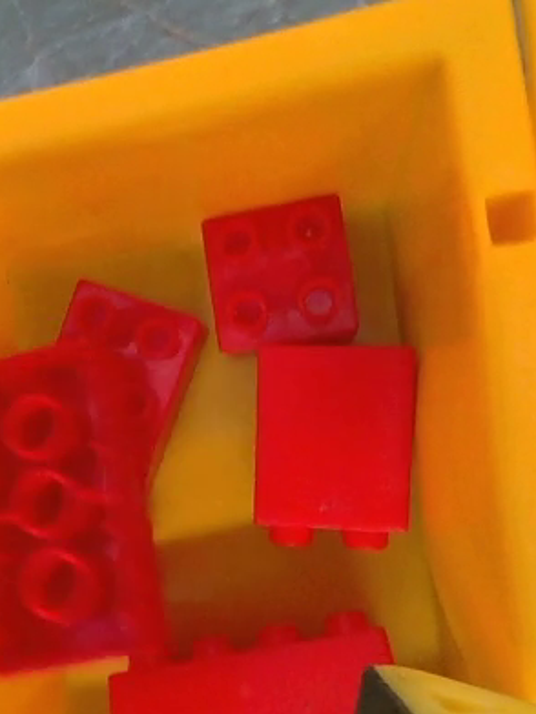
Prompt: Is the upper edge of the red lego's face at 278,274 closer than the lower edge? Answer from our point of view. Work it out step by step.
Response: Normal (right, down, forward): [0.02, -0.09, -1.00]
Result: No.

